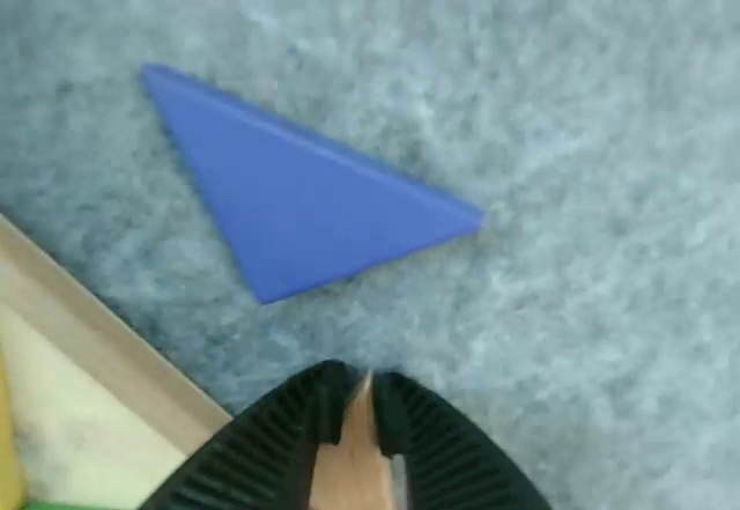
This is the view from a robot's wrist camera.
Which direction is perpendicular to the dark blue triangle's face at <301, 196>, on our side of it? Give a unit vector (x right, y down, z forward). [-0.13, 0.30, -0.95]
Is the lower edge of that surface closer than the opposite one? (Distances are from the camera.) No.
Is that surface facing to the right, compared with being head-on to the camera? No.
